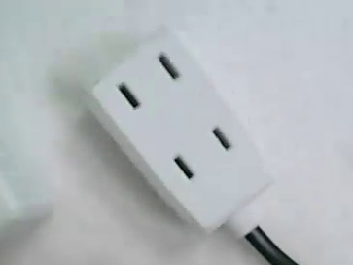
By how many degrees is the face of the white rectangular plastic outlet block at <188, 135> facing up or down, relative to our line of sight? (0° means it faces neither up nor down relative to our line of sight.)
16° up.
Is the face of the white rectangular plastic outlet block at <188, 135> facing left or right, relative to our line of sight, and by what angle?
11° right.
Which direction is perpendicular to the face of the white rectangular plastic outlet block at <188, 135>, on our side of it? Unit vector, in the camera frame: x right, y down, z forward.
(0.16, -0.29, -0.94)
